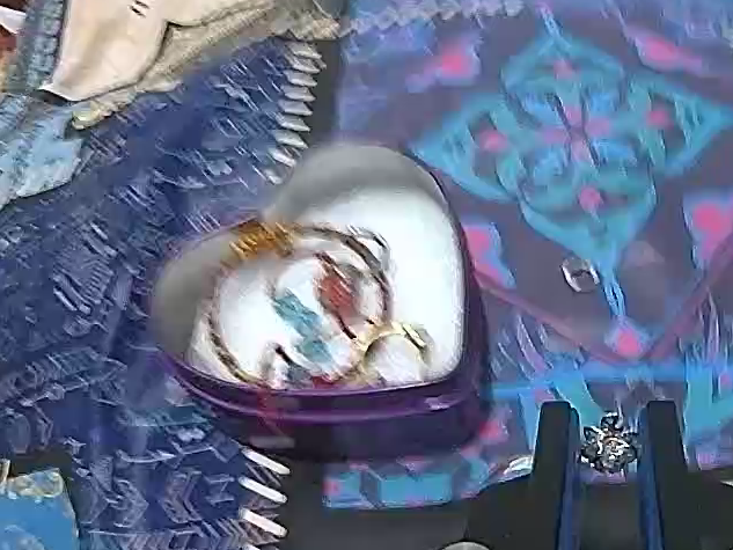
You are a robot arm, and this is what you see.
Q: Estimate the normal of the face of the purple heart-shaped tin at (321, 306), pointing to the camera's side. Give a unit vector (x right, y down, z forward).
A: [-0.20, -0.59, -0.78]
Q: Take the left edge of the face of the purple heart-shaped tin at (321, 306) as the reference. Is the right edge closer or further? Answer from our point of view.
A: Closer.
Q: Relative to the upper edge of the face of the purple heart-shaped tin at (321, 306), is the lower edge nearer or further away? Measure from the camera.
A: Nearer.
